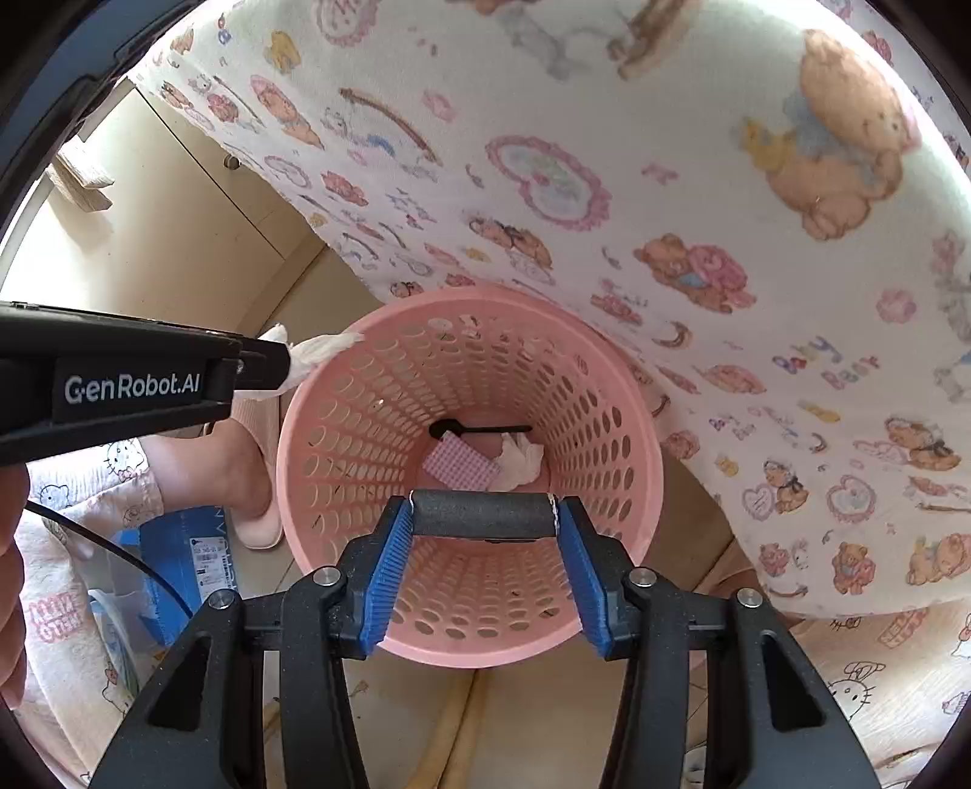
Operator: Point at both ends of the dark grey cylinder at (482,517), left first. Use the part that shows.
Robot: (409,510) and (555,521)
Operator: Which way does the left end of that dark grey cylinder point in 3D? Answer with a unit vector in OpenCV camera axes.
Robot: x=-0.99, y=-0.04, z=0.09
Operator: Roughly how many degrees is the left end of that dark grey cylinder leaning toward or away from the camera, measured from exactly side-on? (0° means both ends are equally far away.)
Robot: away from the camera by 5 degrees
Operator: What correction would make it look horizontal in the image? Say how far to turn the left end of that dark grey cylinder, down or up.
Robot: turn it down by 4 degrees
